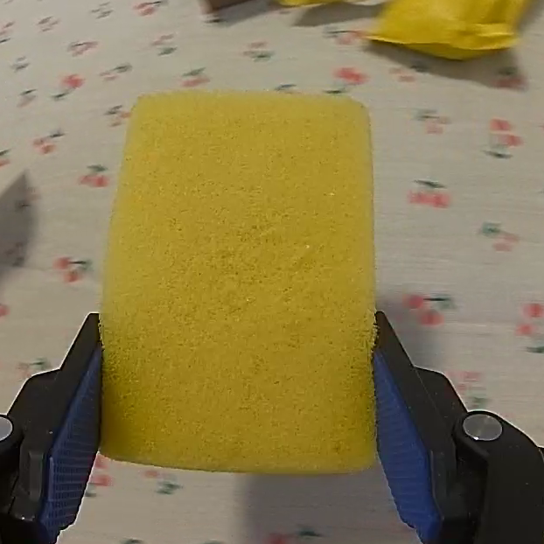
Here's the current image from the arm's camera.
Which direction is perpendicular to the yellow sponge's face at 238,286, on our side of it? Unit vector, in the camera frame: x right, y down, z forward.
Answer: [0.01, -0.20, -0.98]
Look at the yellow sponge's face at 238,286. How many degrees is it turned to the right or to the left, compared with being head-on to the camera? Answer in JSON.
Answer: {"direction": "left", "degrees": 3}
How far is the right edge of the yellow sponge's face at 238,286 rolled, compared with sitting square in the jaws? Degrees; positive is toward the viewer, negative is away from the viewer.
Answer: 3
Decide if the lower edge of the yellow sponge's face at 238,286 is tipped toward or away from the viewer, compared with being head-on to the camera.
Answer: toward
